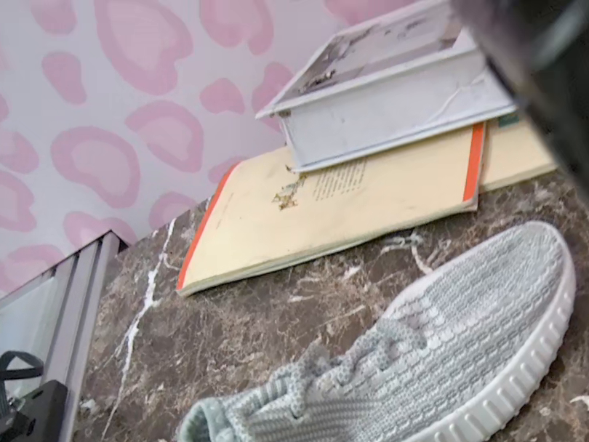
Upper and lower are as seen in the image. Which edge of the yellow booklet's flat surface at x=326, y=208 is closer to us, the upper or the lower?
The lower edge.

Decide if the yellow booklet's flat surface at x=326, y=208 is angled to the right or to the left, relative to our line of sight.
To the left.

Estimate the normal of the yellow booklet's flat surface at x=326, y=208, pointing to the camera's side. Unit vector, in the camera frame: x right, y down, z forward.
(-0.54, -0.72, -0.44)

